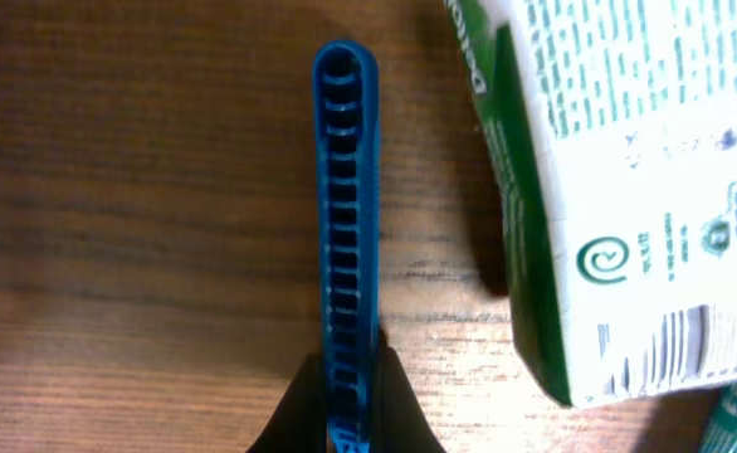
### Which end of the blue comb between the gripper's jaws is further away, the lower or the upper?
The lower end.

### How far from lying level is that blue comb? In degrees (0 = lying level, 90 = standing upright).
1°.

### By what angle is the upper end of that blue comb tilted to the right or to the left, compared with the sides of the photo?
1° to the left.

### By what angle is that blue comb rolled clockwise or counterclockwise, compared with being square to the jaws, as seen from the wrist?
1° counterclockwise.

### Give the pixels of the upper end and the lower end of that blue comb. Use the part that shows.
(347, 40) and (351, 452)

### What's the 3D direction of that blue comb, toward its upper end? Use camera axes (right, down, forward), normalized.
x=0.00, y=-0.97, z=-0.26

